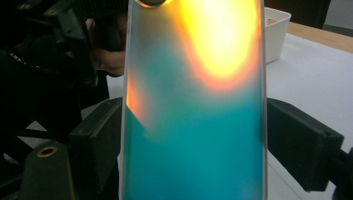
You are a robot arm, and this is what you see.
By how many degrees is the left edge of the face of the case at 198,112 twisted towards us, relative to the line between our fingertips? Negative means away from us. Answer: -2
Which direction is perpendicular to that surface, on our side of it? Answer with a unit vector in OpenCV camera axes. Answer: x=-0.03, y=-0.07, z=-1.00
